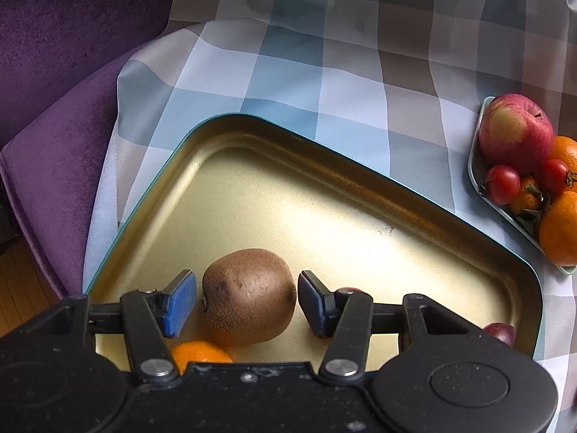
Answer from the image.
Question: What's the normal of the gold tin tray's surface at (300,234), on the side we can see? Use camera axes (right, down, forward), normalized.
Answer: x=0.13, y=-0.28, z=-0.95

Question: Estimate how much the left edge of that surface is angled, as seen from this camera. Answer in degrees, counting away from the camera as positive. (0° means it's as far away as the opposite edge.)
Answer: -10

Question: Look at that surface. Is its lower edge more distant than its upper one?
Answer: no

